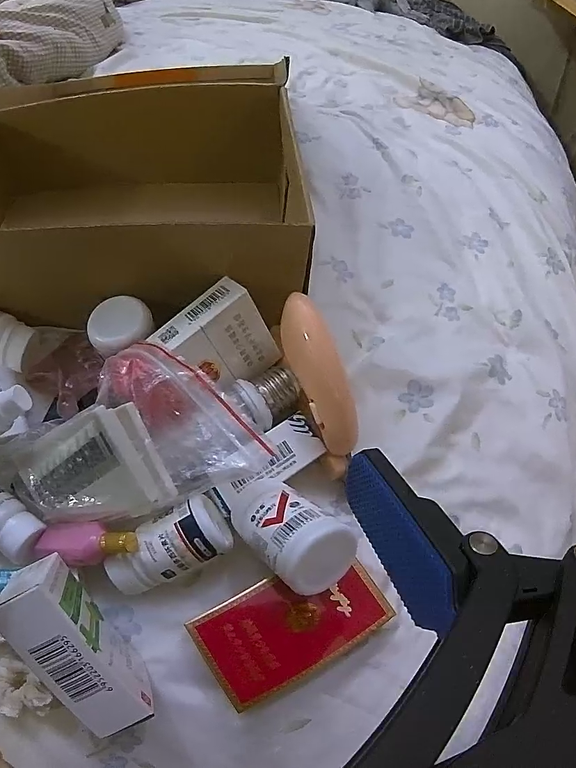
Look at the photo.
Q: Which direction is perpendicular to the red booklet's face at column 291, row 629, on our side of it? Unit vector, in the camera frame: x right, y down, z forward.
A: x=0.05, y=-0.49, z=-0.87
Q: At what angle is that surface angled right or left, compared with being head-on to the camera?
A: 5° right
